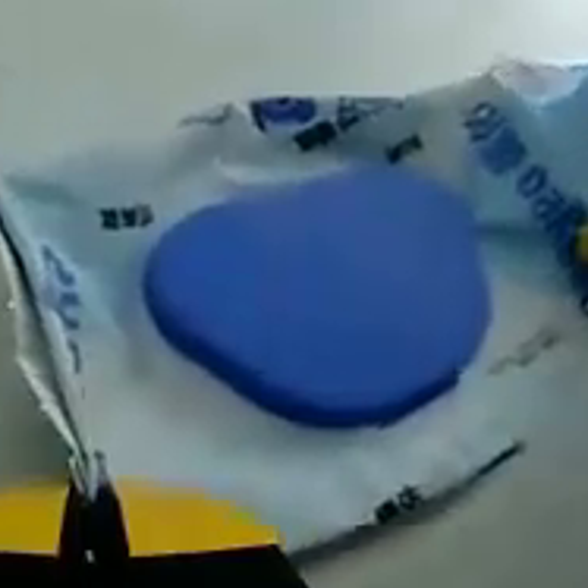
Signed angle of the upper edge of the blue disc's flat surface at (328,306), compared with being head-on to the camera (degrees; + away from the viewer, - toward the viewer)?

29

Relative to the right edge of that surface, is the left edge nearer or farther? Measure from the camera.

nearer

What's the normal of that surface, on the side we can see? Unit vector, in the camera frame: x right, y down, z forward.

x=0.45, y=-0.44, z=-0.78

